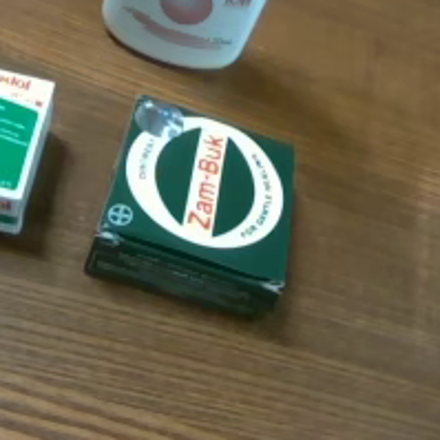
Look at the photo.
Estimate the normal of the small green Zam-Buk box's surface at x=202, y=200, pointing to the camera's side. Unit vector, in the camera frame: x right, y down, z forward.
[0.31, -0.55, -0.78]
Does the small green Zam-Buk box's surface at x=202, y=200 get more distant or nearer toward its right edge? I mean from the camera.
More distant
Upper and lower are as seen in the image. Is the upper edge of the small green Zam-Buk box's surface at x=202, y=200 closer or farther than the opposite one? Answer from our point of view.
Farther
